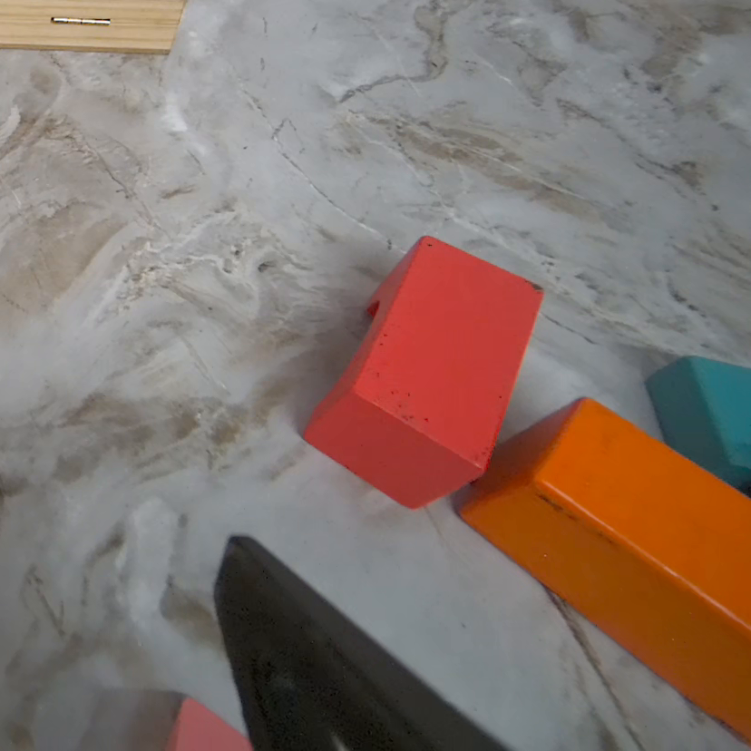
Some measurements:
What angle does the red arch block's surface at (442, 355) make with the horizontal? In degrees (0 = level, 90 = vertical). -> 1 deg.
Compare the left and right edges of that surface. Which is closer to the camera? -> Left.
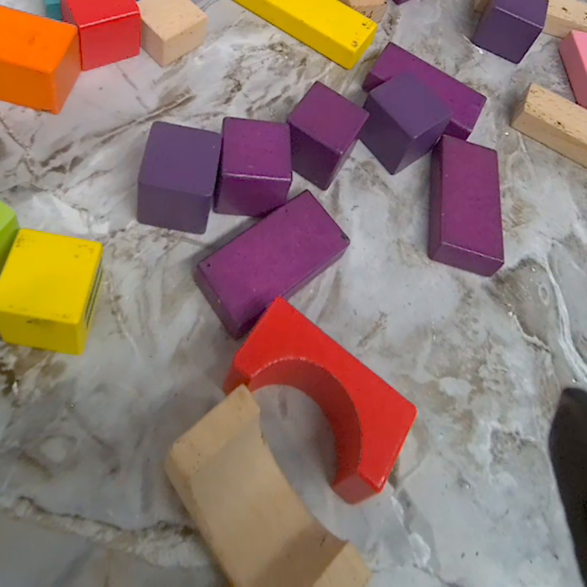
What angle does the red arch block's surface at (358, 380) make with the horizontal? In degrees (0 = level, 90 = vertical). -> 7 deg.
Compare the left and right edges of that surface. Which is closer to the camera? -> Left.
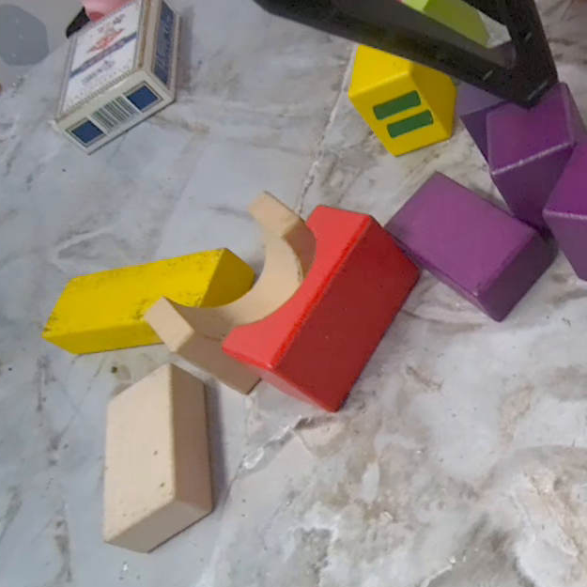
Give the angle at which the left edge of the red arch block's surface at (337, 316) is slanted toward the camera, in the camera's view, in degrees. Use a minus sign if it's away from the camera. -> 33
